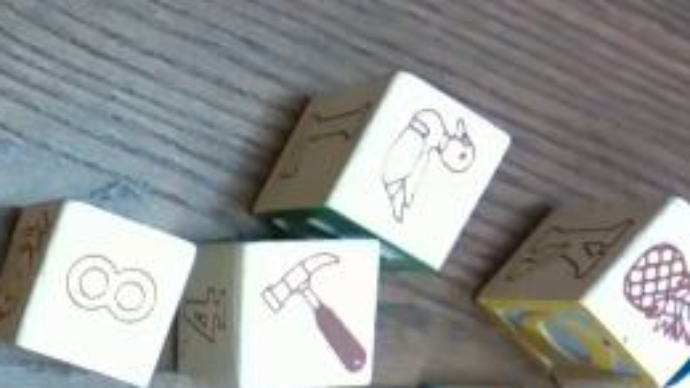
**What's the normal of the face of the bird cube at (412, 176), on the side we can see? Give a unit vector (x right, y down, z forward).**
x=0.57, y=-0.05, z=-0.82

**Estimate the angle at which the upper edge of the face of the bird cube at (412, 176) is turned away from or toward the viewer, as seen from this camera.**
4 degrees away from the viewer.

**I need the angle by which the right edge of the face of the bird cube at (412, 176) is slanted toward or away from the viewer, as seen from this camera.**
38 degrees away from the viewer.

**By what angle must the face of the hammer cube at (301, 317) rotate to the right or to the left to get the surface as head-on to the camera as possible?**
Turn it 33 degrees to the left.

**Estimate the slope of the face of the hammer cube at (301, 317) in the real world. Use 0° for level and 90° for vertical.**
1 degree.

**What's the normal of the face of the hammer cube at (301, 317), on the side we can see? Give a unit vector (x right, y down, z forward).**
x=0.57, y=-0.04, z=-0.82

